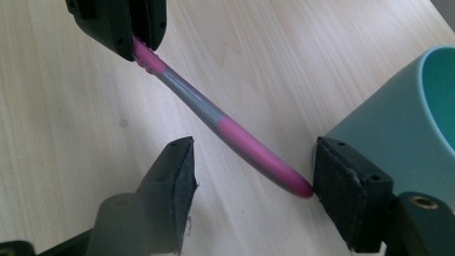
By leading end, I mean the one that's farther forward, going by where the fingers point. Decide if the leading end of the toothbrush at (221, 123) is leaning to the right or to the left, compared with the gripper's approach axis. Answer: left
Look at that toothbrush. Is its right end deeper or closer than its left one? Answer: closer
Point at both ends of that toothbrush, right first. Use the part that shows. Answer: (307, 199) and (129, 42)
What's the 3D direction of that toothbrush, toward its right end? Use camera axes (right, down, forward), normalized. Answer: [0.74, 0.65, -0.17]
